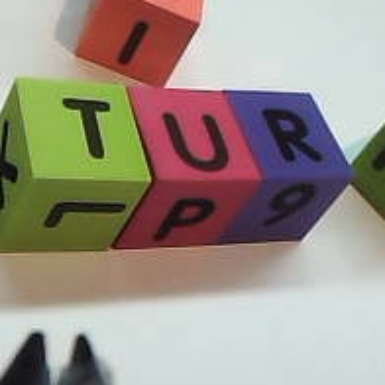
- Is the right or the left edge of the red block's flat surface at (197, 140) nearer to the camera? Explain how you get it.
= Normal (right, down, forward): [0.41, -0.58, -0.70]
Result: The left edge
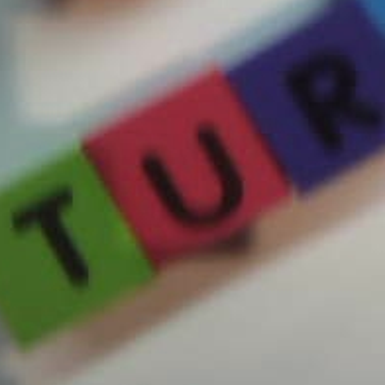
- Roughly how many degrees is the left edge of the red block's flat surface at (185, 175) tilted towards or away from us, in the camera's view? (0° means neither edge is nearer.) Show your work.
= Normal (right, down, forward): [-0.04, 0.13, -0.99]
Result: Away from us by 3 degrees
